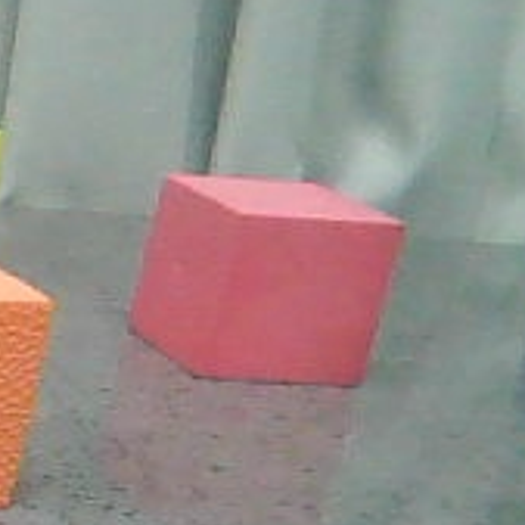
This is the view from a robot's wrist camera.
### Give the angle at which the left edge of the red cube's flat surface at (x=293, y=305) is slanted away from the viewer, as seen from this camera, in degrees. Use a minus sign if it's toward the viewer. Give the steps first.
Normal (right, down, forward): [0.44, 0.28, -0.85]
Result: -29

